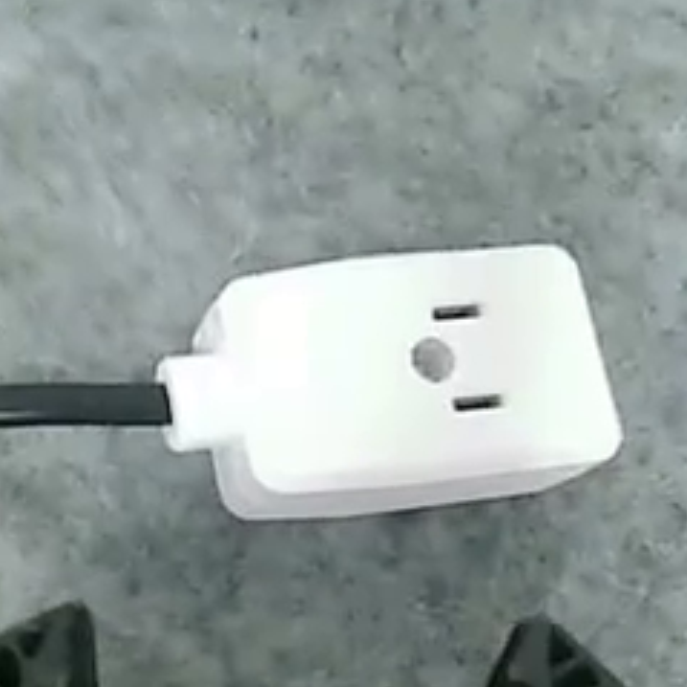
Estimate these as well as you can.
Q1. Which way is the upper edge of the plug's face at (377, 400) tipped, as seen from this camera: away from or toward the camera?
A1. Away.

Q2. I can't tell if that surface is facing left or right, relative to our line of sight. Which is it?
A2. Right.

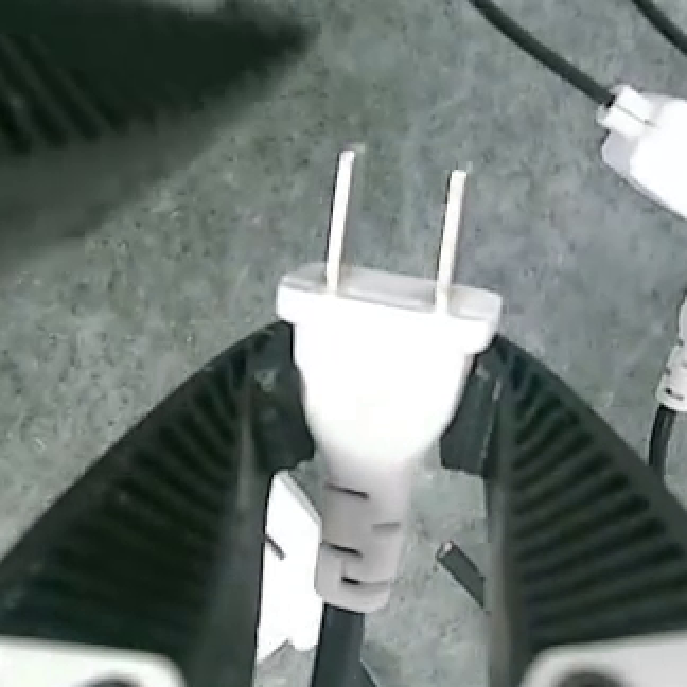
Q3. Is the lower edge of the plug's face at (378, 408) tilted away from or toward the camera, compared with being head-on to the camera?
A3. Away.

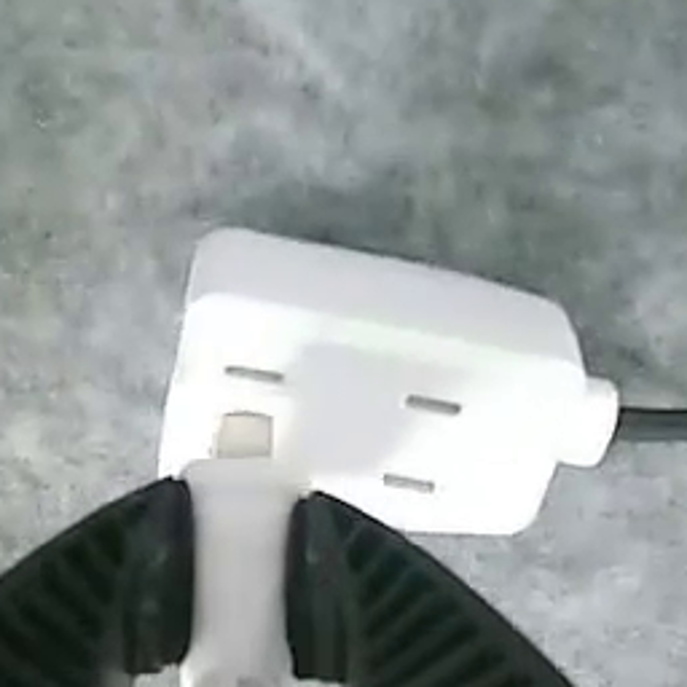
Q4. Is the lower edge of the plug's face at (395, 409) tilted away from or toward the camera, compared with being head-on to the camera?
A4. Away.

